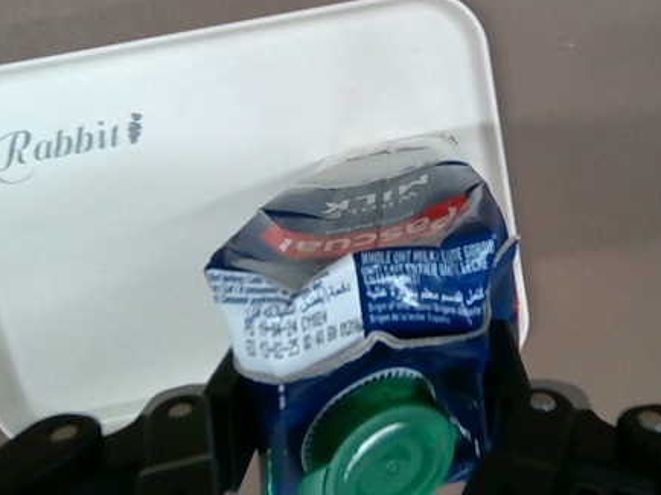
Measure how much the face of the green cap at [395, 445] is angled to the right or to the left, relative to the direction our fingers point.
18 degrees to the right
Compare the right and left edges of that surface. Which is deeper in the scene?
the right edge
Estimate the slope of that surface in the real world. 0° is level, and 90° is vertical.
17 degrees
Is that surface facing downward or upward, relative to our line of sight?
downward
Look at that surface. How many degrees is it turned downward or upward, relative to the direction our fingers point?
7 degrees downward
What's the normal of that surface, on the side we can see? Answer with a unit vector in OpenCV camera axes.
x=0.19, y=0.40, z=-0.90
